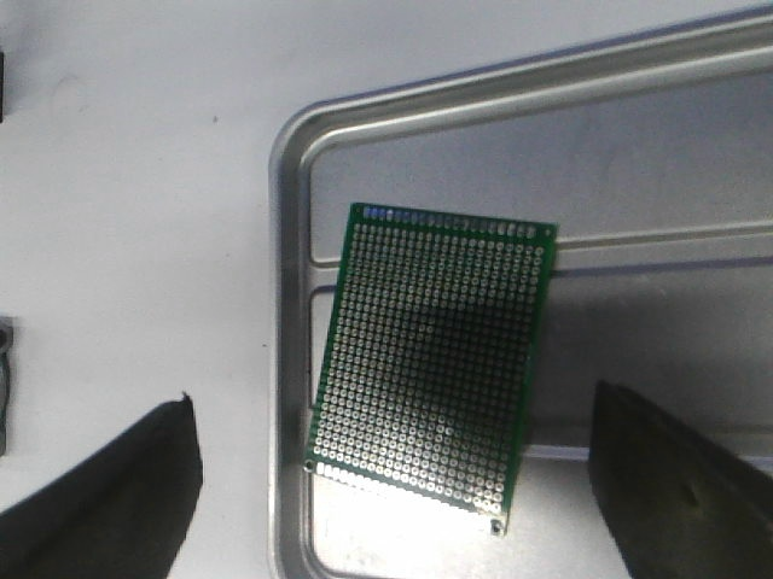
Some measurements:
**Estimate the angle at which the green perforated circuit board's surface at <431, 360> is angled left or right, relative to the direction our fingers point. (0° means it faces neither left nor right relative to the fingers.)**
left by 26 degrees

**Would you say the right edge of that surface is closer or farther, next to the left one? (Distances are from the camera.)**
closer

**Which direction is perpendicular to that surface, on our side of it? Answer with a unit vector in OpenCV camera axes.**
x=-0.41, y=-0.07, z=-0.91

